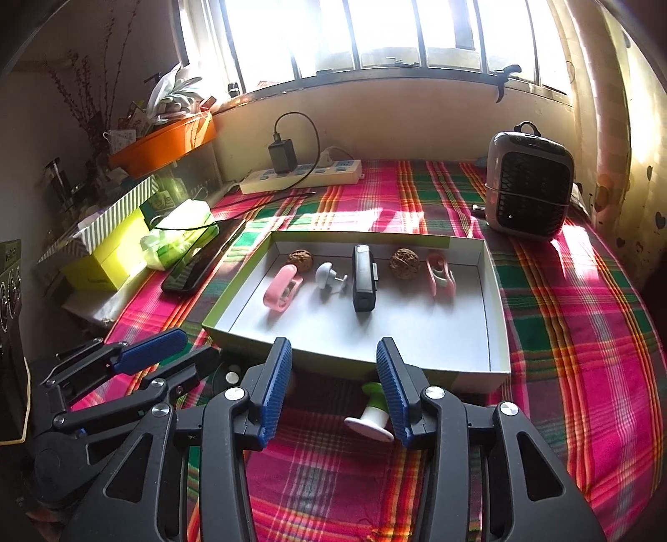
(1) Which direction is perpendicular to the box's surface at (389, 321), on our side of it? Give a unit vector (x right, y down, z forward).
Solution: x=-0.16, y=-0.73, z=-0.66
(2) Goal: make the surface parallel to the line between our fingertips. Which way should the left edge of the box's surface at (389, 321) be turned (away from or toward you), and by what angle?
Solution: Turn it 10 degrees toward me.
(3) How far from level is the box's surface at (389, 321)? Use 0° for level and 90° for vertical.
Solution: 1 degree.
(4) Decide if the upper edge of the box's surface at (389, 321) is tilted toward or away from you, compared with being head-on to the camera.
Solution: Away from me.
